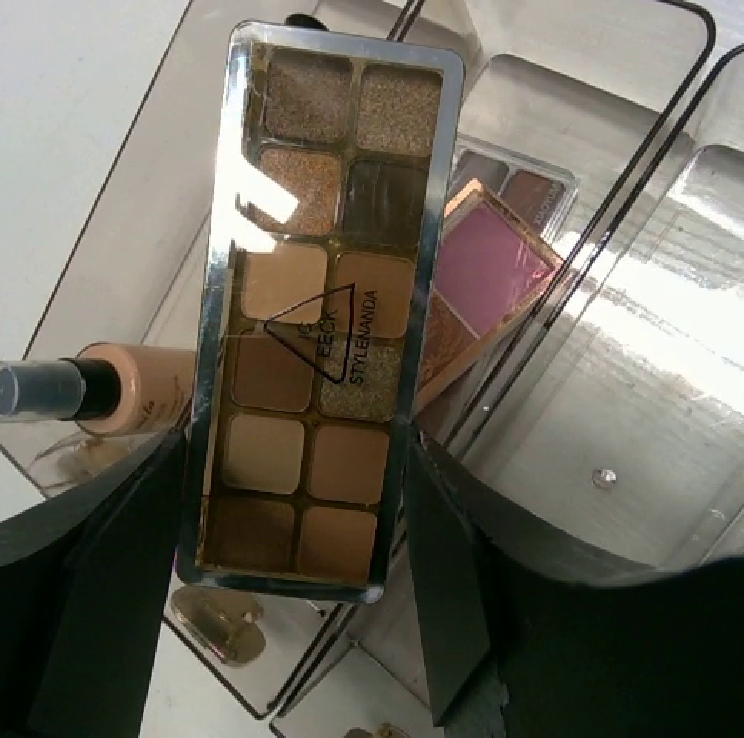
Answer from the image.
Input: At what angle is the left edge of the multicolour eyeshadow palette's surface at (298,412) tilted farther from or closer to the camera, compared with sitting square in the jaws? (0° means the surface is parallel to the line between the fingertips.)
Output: 0 degrees.
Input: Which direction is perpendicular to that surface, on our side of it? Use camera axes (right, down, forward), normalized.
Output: [0.08, 0.04, -1.00]
